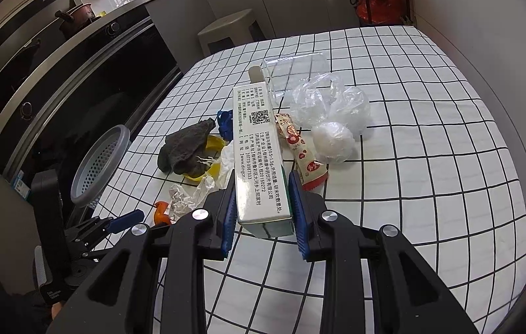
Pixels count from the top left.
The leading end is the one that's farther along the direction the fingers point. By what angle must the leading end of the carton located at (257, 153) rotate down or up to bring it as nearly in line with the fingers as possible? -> turn it 37° down
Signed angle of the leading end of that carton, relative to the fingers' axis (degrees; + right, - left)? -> -8
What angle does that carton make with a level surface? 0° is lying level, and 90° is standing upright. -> 9°
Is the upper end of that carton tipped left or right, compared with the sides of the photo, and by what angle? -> 7° left
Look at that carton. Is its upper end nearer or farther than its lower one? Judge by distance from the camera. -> farther
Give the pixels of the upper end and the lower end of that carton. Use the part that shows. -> (248, 67) and (268, 238)
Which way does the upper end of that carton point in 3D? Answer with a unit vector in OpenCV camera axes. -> [-0.11, -0.88, 0.47]
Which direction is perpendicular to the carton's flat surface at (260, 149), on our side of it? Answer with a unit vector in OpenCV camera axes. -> [-0.20, -0.44, -0.88]
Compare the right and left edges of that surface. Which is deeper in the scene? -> the left edge
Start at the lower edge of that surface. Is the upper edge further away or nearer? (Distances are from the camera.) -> further away
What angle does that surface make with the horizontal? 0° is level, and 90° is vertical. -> 11°
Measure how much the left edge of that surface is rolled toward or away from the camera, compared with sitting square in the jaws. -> 12° away from the camera
